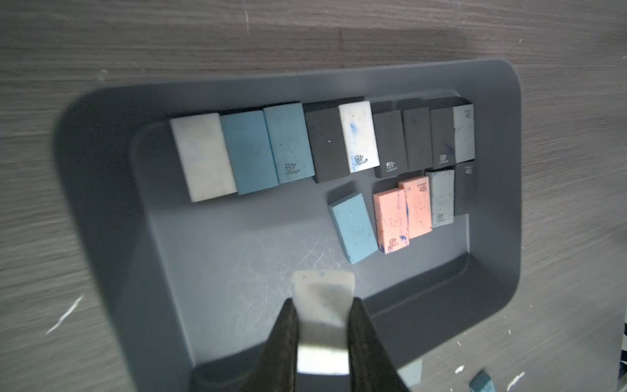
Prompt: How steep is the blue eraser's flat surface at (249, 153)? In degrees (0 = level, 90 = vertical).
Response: 1 degree

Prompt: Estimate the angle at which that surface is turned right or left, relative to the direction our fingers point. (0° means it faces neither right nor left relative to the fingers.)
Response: right by 20 degrees

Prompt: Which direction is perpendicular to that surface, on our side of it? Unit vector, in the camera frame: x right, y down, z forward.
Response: (0.30, 0.14, -0.94)

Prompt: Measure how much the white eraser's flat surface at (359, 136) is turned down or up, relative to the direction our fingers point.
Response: up by 21 degrees

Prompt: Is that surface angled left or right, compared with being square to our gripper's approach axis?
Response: right

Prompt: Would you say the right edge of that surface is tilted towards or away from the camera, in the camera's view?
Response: away

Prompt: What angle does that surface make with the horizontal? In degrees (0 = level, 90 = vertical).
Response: 1 degree

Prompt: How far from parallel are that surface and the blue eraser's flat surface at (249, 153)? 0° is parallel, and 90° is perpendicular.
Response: 1 degree

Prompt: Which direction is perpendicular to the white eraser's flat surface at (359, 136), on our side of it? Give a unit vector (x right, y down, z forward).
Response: (0.32, 0.12, -0.94)

